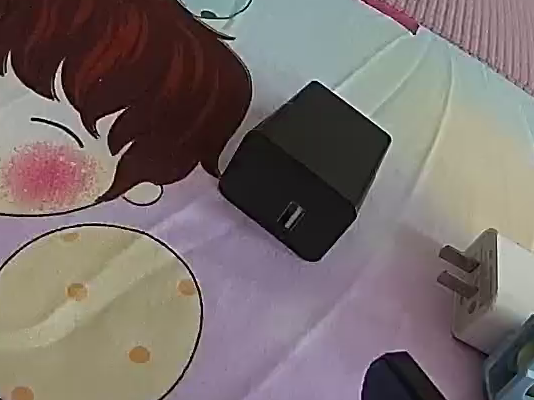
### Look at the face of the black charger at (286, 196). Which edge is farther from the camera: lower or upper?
lower

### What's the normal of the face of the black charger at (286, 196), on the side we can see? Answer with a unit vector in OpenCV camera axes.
[-0.42, 0.47, -0.78]

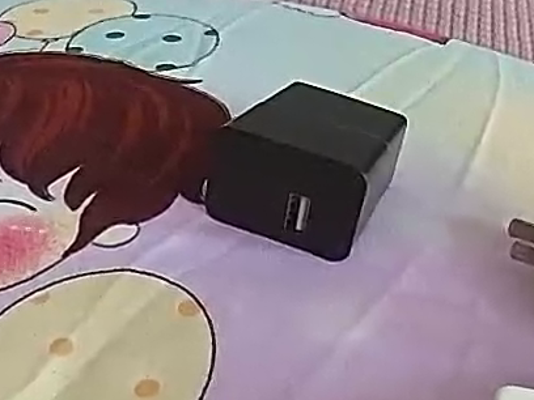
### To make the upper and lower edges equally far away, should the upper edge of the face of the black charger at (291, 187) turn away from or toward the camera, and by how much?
turn it 22 deg away from the camera

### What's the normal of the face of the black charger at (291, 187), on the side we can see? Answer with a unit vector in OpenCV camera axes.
[-0.38, 0.36, -0.85]

